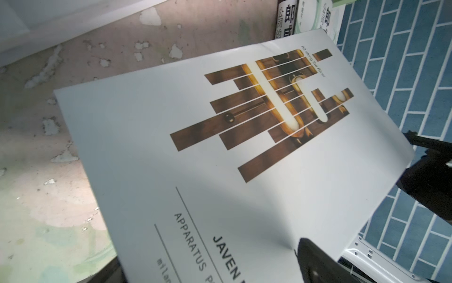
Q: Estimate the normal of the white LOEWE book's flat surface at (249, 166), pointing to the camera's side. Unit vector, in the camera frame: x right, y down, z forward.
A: (0.33, -0.45, -0.83)
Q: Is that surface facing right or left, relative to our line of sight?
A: Right.
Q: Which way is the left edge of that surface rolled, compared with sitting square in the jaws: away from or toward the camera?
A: Toward the camera.
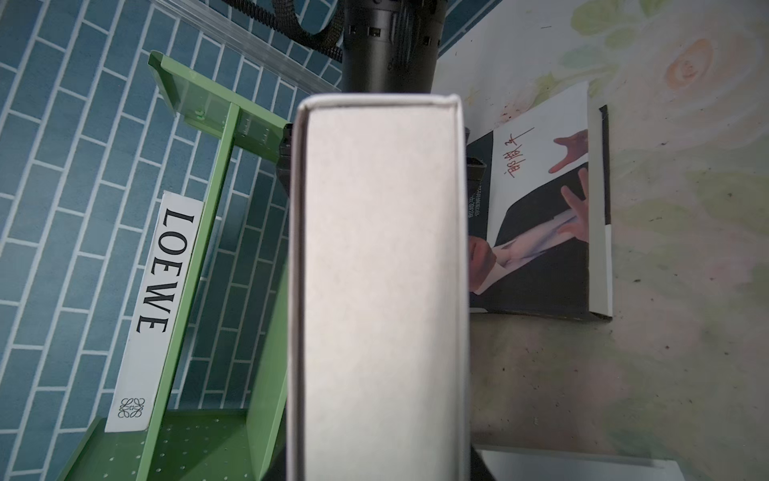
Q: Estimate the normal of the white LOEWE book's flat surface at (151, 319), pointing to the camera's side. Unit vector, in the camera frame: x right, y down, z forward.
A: (0.53, 0.08, -0.85)
